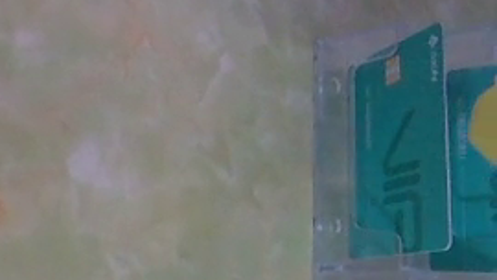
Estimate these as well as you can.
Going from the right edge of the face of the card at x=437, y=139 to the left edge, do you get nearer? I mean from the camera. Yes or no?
No
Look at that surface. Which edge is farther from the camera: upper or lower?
The upper edge
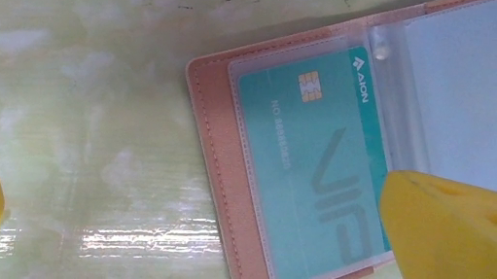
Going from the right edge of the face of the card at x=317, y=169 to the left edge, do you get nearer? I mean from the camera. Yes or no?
Yes
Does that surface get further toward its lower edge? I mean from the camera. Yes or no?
Yes
